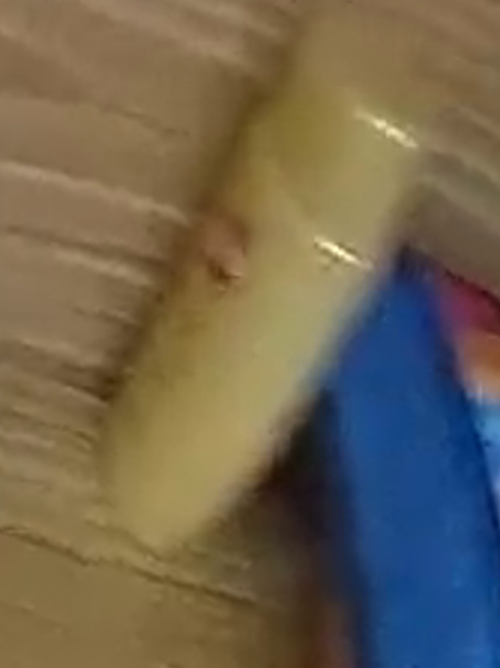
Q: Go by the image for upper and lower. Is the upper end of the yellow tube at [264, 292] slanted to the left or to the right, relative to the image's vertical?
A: to the right
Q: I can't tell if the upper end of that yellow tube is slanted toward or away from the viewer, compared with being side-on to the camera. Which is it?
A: toward the viewer
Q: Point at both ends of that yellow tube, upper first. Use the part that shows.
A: [380, 31] and [132, 546]
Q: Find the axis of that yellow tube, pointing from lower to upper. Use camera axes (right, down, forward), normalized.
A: x=0.43, y=-0.77, z=-0.48
